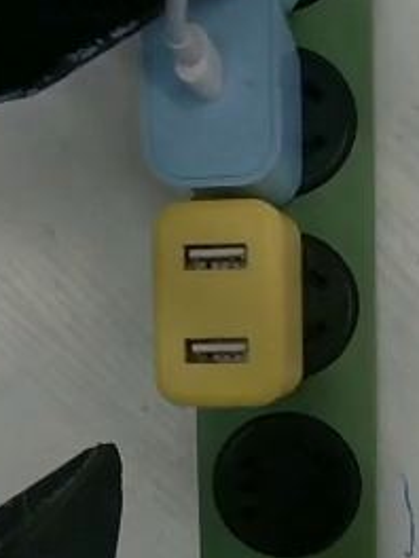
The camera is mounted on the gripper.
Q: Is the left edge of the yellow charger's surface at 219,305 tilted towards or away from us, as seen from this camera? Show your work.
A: Normal (right, down, forward): x=-0.17, y=-0.04, z=-0.99
Result: away from us
